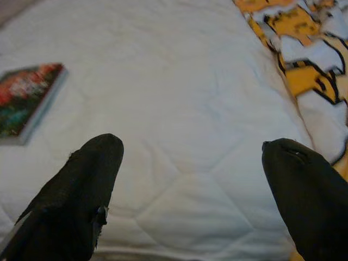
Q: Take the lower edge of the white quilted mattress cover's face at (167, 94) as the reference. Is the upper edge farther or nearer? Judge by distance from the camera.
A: farther
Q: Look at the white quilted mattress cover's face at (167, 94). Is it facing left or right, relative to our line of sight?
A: left
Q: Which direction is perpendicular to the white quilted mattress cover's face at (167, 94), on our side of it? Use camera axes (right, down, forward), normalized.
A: (-0.10, -0.67, -0.74)
